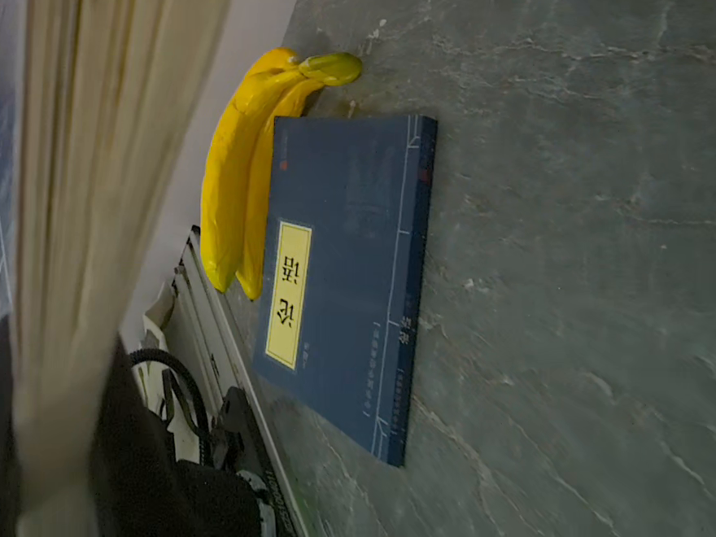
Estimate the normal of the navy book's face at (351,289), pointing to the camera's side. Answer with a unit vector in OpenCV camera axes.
[-0.73, -0.14, -0.67]

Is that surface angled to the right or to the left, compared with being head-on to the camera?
Left.

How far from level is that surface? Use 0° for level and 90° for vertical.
9°.

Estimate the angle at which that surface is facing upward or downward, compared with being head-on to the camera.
Up by 11°.

